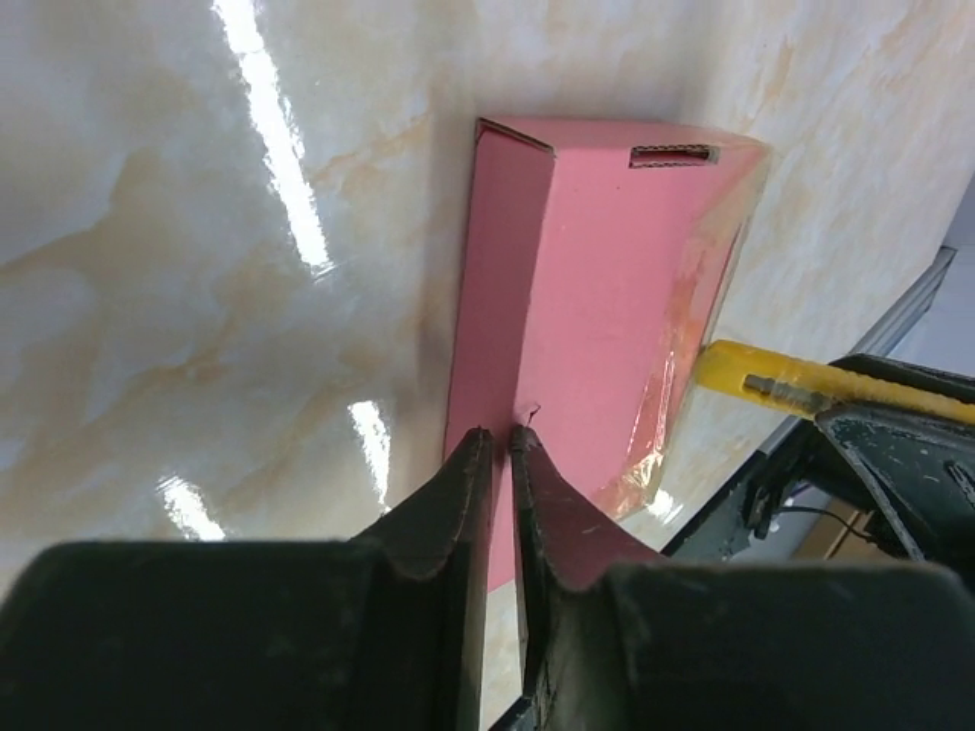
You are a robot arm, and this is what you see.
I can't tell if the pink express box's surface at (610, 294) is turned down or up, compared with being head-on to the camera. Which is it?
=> down
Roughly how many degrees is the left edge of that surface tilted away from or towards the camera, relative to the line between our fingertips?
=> 40 degrees towards
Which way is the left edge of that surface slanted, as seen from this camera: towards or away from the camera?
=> towards
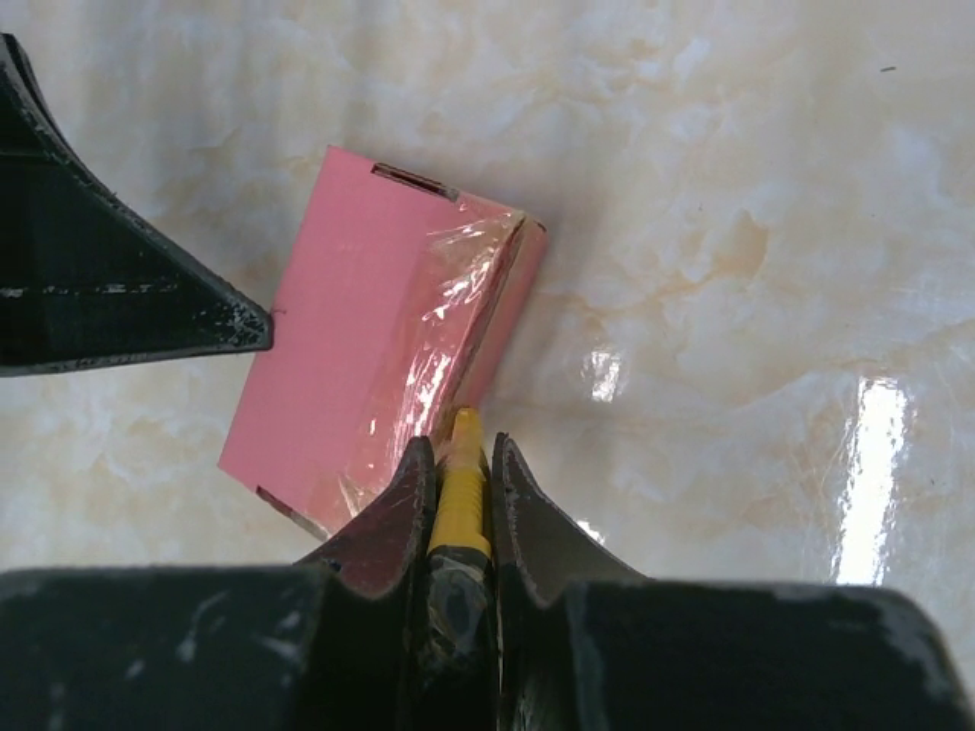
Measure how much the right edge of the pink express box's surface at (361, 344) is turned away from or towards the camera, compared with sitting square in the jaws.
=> 24 degrees towards
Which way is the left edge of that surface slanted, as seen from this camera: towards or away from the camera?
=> away
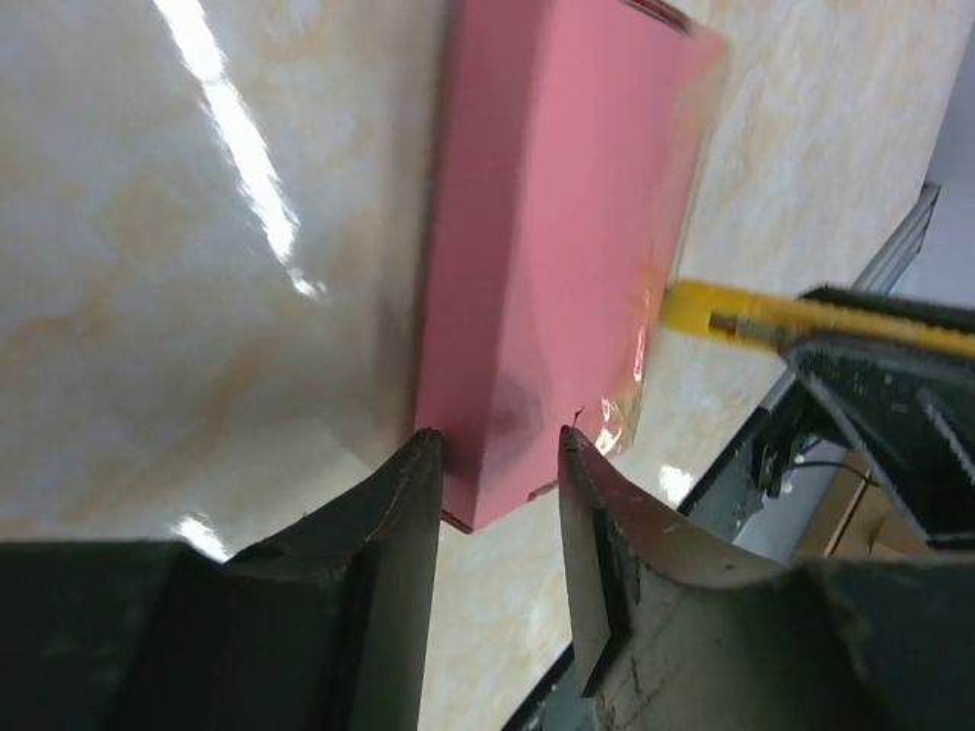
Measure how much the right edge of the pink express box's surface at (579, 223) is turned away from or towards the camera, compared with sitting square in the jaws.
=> 49 degrees away
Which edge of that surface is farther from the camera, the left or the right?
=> right
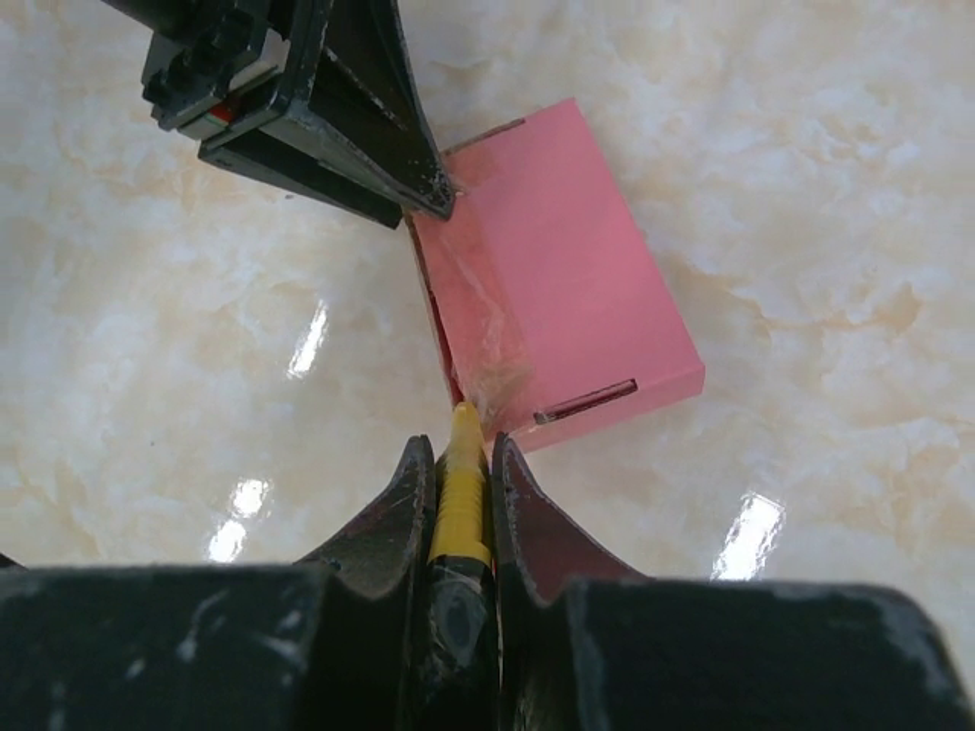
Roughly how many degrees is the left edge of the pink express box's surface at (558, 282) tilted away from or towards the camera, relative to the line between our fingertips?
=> 15 degrees away
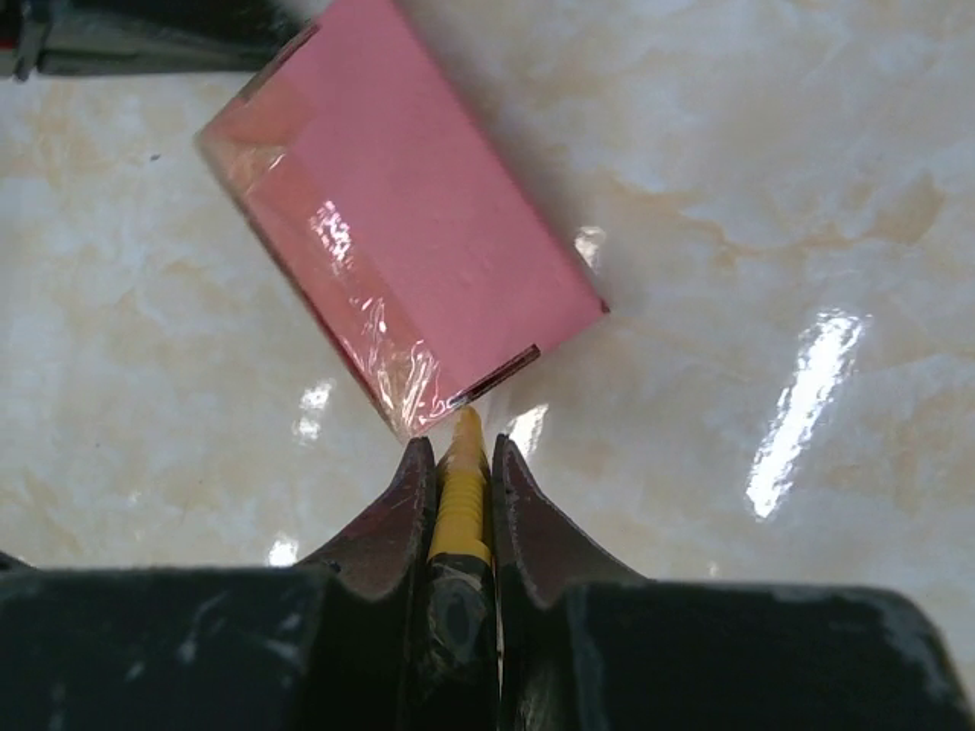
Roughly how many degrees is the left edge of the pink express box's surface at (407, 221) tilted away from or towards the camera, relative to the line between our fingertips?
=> 14 degrees away
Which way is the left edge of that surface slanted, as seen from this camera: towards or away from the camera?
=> away
